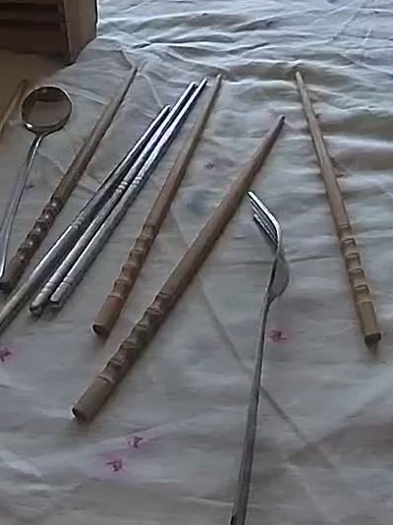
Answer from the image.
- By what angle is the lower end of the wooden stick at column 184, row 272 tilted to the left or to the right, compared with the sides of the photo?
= Left by 34°.
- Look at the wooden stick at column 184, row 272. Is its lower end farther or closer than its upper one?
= Closer.
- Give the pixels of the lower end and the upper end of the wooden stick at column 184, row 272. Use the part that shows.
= column 77, row 419 and column 282, row 116
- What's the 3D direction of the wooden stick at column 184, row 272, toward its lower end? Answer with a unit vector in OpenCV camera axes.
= [-0.41, 0.65, -0.64]
